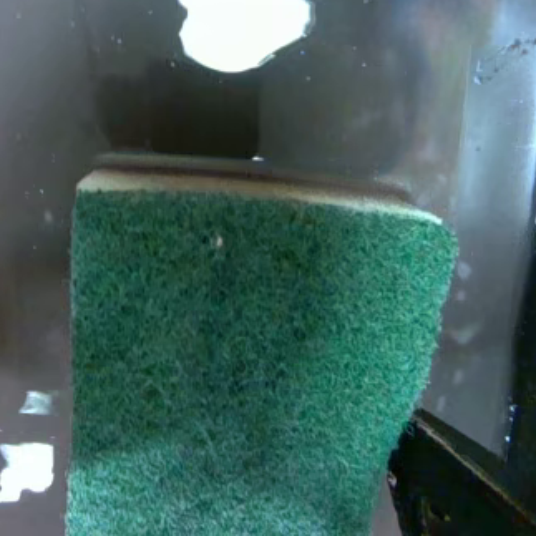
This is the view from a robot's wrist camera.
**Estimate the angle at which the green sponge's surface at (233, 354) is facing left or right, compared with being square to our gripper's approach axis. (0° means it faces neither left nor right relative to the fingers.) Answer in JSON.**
{"direction": "none", "degrees": 0}

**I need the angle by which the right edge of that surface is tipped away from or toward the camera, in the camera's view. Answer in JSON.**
{"direction": "away", "degrees": 5}

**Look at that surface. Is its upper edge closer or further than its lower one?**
closer

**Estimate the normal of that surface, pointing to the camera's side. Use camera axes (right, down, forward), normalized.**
[0.14, 0.30, -0.94]

